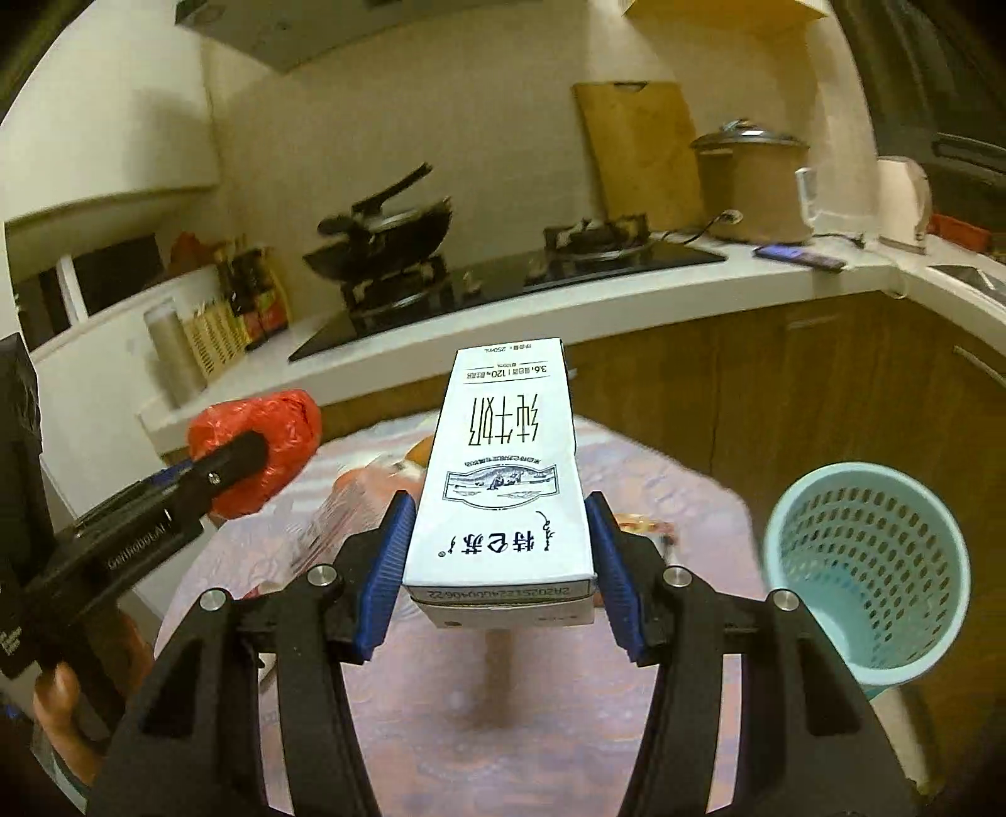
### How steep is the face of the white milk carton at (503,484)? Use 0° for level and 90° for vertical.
9°.

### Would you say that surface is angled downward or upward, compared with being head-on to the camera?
Upward.

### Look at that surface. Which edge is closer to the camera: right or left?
The right edge.

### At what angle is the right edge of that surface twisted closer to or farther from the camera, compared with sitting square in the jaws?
Closer to the camera by 7°.

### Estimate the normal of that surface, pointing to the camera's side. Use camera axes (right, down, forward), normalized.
x=-0.12, y=-0.77, z=-0.63

